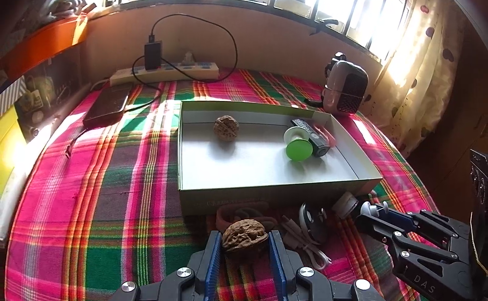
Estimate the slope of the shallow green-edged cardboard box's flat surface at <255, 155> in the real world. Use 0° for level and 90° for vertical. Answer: 1 degree
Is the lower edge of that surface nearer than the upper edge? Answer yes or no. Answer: yes
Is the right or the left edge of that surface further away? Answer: the right edge
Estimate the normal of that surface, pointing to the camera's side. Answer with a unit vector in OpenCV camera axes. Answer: [0.19, -0.75, -0.63]
